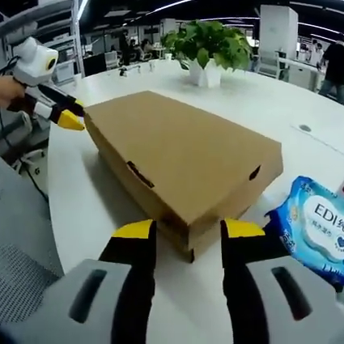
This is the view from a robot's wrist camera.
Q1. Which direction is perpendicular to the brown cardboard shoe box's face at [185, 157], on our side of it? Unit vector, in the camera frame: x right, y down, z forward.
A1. (-0.08, -0.70, -0.71)

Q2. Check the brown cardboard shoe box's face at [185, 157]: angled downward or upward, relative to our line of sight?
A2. up

